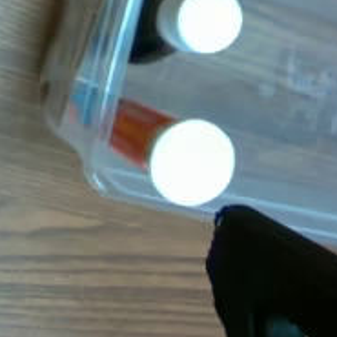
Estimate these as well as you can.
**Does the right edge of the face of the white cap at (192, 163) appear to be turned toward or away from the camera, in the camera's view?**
Away.

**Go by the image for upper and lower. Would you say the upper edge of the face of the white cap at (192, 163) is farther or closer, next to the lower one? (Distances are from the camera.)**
Closer.

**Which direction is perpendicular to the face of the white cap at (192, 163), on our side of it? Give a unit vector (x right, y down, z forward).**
[0.54, 0.26, -0.80]

